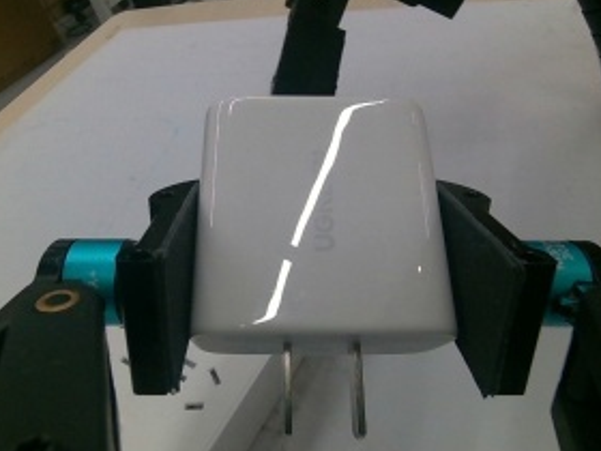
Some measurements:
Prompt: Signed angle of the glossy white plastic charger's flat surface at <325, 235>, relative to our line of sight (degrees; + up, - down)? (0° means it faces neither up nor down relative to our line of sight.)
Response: 22

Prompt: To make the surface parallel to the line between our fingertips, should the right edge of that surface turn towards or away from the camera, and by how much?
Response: Turn it 1 degree away from the camera.

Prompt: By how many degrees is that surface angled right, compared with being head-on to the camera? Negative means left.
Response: 5

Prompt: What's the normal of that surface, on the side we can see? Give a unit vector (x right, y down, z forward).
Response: (0.04, -0.39, -0.92)

